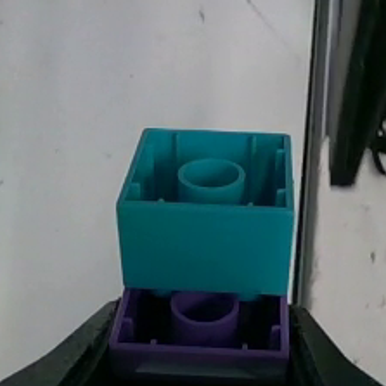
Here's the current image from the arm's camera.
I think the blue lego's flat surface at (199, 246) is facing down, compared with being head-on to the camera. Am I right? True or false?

true

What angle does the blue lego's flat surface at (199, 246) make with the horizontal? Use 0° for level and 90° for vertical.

57°

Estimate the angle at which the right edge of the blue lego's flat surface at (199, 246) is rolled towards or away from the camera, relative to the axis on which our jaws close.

2° towards the camera

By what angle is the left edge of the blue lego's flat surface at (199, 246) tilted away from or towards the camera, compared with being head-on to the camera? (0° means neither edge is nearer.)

6° away from the camera

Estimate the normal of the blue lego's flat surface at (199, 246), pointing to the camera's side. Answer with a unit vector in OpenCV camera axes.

[-0.09, 0.49, -0.87]

